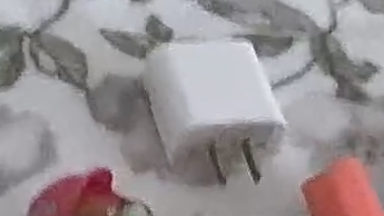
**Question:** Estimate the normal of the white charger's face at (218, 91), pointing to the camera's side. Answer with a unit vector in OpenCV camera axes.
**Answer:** (0.13, -0.66, -0.74)

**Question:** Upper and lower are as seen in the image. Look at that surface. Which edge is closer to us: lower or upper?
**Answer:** lower

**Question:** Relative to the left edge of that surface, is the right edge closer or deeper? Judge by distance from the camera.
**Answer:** deeper

